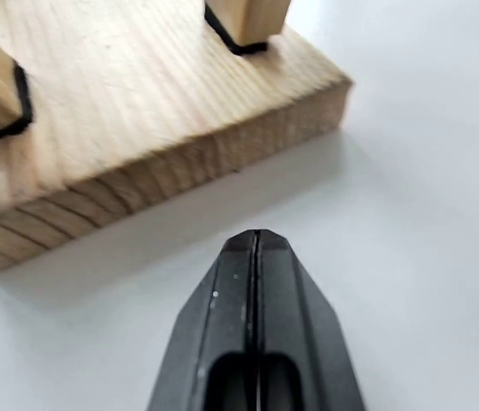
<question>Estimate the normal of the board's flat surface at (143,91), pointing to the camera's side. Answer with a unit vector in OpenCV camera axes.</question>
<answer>x=-0.05, y=-0.52, z=-0.85</answer>
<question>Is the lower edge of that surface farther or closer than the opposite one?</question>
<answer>Closer</answer>
